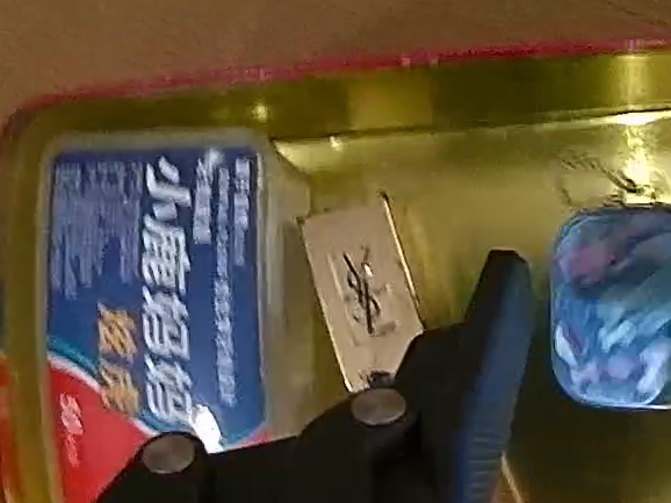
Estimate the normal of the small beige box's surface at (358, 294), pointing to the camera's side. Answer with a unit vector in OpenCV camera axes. (-0.16, -0.13, -0.98)
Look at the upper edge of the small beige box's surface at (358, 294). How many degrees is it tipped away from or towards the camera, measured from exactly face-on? 4 deg away from the camera.
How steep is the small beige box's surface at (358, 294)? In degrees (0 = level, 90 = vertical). 11 deg.
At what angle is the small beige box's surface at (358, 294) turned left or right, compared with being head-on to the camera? 8 deg left.
